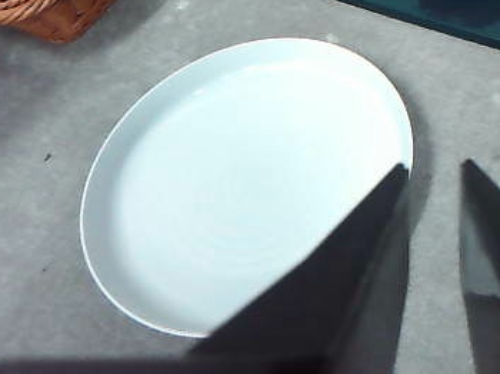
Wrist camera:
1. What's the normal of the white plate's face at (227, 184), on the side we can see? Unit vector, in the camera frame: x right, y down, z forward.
[-0.30, -0.46, -0.83]
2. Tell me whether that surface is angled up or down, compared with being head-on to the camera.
up
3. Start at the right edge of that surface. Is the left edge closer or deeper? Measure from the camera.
deeper
